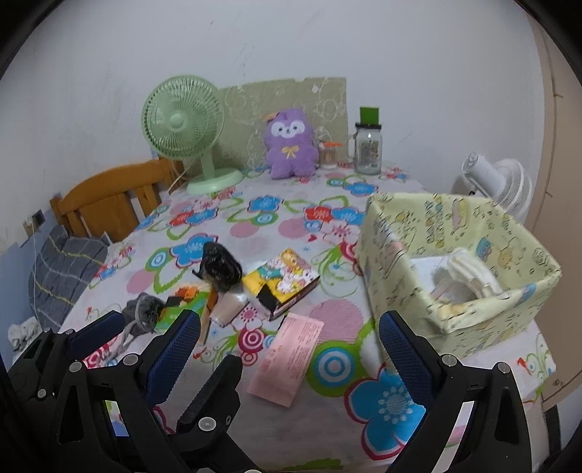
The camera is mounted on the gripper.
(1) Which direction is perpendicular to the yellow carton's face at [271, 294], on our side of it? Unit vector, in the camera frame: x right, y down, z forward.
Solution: x=0.23, y=-0.56, z=-0.80
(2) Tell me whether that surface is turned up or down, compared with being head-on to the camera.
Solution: Up.
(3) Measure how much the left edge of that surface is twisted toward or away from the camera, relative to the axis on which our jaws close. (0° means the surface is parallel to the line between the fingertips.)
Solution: 12° toward the camera.
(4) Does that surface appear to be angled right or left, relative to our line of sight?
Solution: Right.
